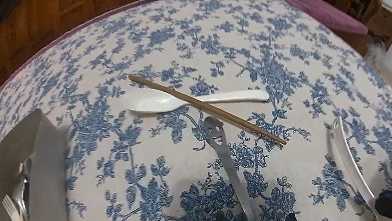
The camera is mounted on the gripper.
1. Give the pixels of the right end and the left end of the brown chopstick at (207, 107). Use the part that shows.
(285, 144) and (128, 75)
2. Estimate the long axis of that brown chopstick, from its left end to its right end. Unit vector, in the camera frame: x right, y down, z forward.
[0.81, 0.37, -0.45]
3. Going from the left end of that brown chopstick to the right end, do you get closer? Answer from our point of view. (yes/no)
yes
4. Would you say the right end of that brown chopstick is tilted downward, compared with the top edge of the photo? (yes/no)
yes
